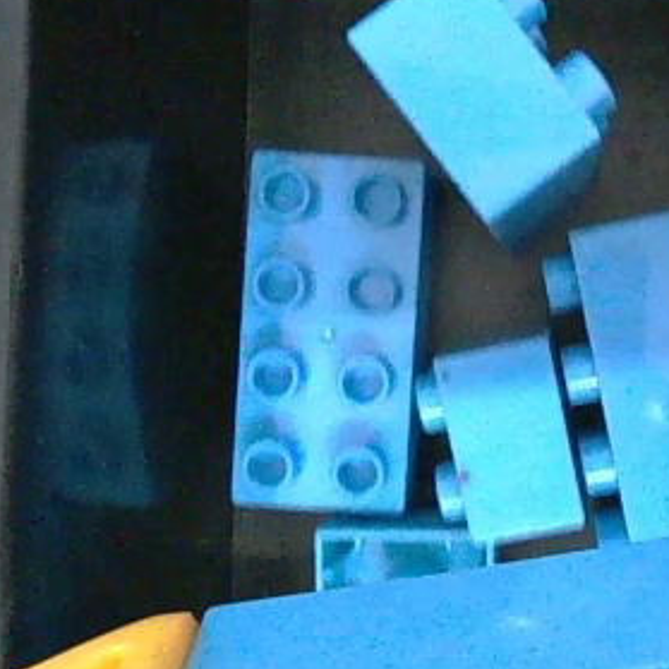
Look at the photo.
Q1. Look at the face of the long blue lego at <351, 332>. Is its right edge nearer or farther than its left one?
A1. Nearer.

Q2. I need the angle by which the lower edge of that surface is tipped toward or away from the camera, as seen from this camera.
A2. 0 deg.

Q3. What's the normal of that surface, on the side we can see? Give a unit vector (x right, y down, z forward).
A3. (-0.20, 0.01, -0.98)

